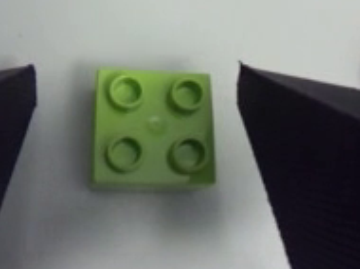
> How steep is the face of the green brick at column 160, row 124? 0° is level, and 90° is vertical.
0°
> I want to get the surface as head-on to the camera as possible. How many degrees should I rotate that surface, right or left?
turn it left by 11°
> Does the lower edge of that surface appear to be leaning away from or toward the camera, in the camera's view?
toward the camera
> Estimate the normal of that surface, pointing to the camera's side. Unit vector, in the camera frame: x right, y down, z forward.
[0.22, -0.23, -0.95]
